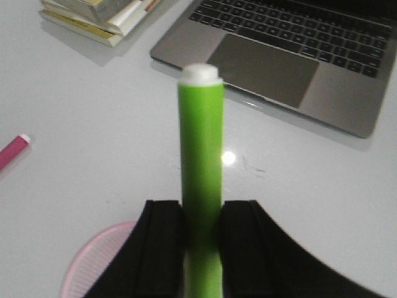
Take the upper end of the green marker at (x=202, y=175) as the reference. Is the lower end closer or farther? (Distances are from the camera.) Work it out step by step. Ends: lower (x=204, y=297); upper (x=200, y=64)
Axis, upper to lower (right, down, forward): [0.02, 0.92, 0.40]
Result: farther
